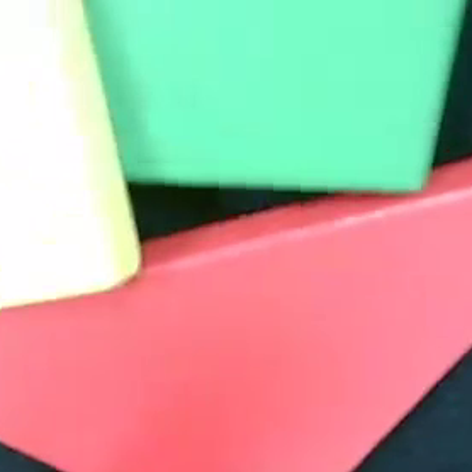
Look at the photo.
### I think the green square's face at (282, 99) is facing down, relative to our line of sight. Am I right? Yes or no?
yes

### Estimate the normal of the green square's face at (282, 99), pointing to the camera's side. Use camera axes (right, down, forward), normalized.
[-0.03, 0.34, -0.94]

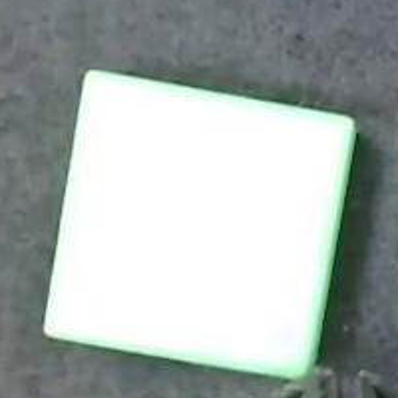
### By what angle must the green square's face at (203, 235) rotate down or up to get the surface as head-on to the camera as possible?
turn it down by 1 degree

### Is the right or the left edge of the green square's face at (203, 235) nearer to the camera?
right

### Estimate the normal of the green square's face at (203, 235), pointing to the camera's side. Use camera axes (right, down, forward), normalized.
[-0.21, -0.06, -0.98]

